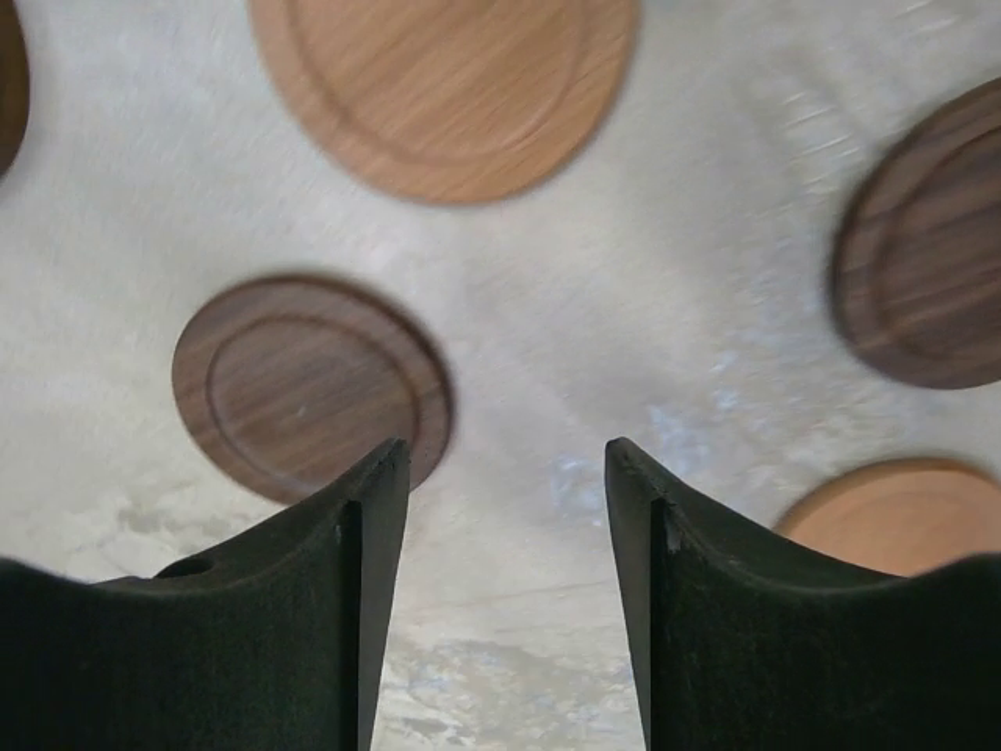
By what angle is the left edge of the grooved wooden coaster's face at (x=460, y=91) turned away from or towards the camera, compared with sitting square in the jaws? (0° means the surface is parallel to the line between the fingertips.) Away by 2°.
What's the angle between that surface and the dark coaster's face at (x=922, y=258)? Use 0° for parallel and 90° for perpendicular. 3°.
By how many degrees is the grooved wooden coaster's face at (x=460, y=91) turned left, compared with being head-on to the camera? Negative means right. 6
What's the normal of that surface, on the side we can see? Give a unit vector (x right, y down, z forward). [-0.05, 0.47, -0.88]
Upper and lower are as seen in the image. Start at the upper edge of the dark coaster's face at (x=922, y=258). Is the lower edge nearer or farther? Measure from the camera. Farther.
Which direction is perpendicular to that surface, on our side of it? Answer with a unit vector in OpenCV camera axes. [0.00, 0.49, -0.87]
